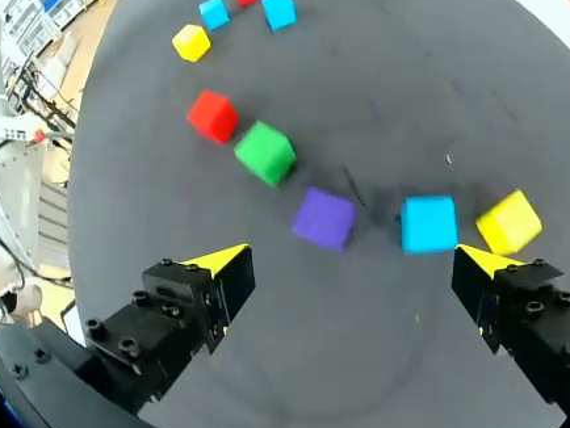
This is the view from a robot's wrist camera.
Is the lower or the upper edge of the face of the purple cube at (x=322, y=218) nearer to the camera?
the lower edge
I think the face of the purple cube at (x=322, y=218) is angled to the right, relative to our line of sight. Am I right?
no
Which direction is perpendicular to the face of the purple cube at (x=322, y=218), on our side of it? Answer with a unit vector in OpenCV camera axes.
(-0.26, -0.23, -0.94)
